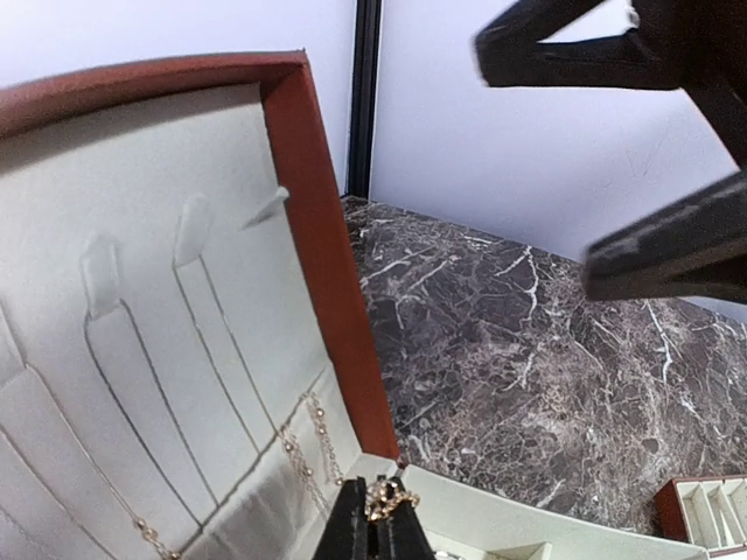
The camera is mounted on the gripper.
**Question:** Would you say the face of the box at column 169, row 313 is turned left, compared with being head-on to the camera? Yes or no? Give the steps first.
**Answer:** Normal (right, down, forward): (0.89, 0.04, -0.45)
Result: no

